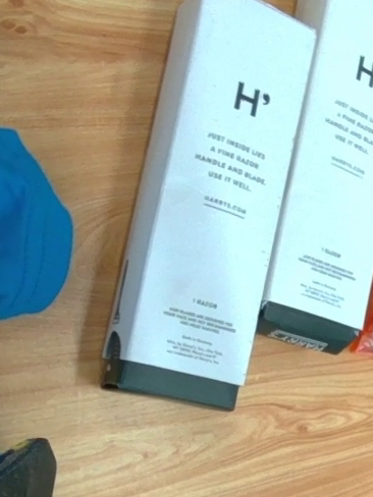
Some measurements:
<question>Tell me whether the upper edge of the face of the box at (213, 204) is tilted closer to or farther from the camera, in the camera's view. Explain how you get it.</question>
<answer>Normal (right, down, forward): [0.39, -0.12, -0.91]
Result: Farther.</answer>
